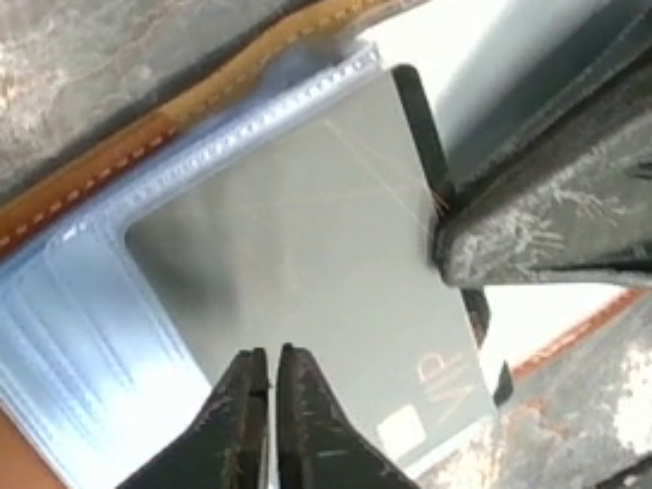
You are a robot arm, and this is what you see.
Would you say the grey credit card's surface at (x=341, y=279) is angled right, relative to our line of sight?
yes

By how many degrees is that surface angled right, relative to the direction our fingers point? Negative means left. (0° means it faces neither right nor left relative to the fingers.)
27

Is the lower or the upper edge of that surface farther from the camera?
lower

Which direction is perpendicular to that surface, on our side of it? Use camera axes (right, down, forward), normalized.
x=0.47, y=0.42, z=-0.78

